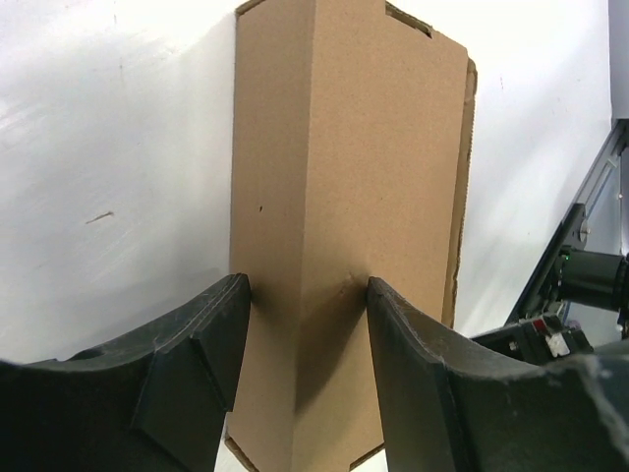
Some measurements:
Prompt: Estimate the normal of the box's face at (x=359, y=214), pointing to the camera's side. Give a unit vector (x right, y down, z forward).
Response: (0.63, 0.12, -0.76)

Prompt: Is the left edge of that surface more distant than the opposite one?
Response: no

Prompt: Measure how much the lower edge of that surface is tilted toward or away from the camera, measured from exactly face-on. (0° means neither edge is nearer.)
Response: away by 7°

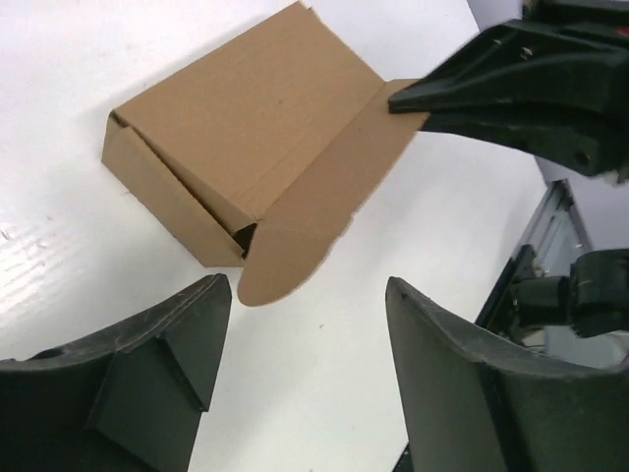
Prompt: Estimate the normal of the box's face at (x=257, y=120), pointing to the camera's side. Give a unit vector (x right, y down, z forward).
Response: (0.36, -0.40, -0.84)

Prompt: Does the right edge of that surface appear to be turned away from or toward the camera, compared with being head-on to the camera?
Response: away

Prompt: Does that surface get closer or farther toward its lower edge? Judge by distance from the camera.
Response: closer

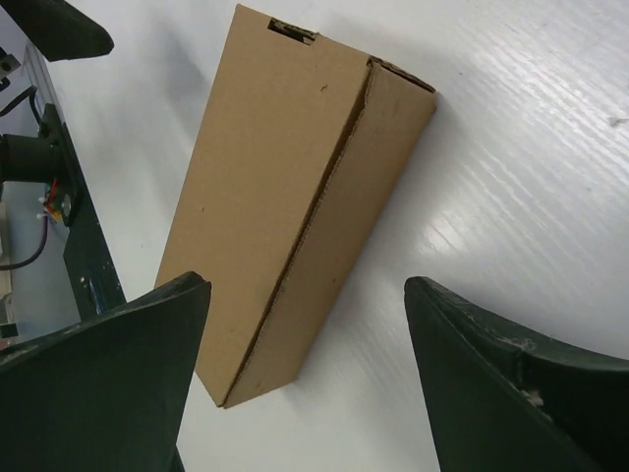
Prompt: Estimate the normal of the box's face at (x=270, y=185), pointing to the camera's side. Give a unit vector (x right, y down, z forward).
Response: (-0.66, 0.05, -0.75)

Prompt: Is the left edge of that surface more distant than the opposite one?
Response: yes

